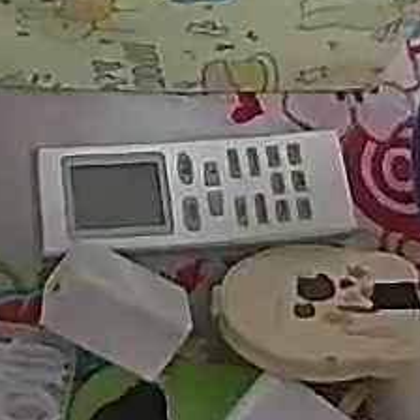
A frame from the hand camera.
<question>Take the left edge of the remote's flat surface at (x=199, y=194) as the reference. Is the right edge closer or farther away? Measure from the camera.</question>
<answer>farther away</answer>
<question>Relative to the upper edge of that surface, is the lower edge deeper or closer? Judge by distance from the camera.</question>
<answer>closer</answer>
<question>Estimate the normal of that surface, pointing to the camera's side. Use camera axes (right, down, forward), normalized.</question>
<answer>(0.21, -0.37, -0.91)</answer>
